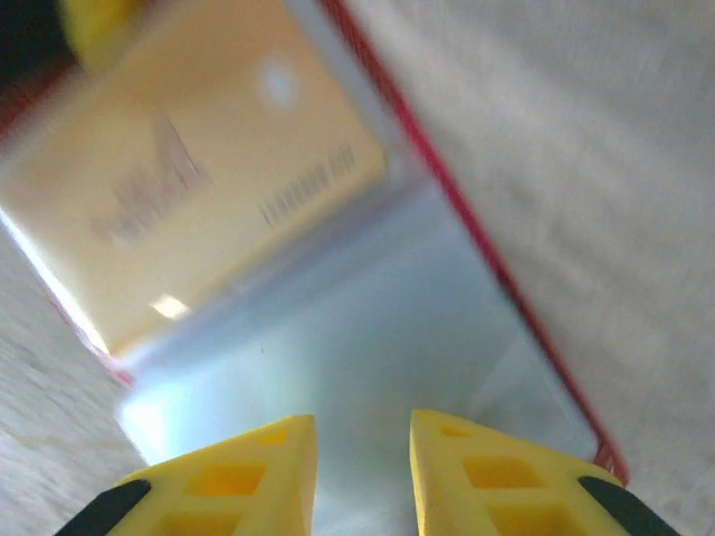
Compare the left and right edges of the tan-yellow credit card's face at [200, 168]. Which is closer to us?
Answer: The right edge
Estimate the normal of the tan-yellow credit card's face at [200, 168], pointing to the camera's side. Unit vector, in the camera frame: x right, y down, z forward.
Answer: x=-0.13, y=0.19, z=-0.97
